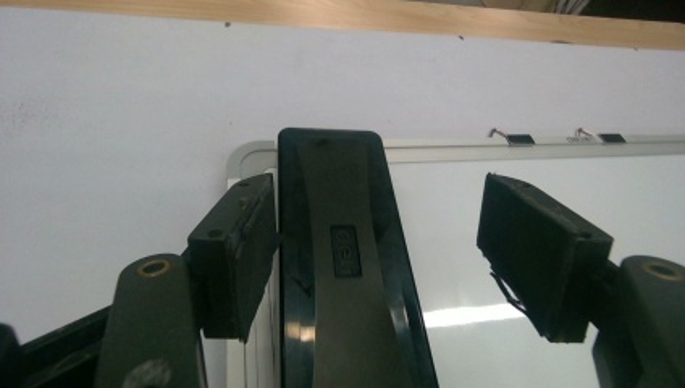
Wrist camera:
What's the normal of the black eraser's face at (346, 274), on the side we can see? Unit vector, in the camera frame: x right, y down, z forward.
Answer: (0.15, -0.58, -0.80)
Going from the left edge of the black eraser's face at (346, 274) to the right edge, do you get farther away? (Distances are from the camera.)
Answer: Yes.
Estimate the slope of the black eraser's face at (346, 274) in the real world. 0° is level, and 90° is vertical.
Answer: 0°.
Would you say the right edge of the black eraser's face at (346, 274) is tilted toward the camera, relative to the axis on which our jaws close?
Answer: No.
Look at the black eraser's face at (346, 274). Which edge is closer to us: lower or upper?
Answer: Lower.
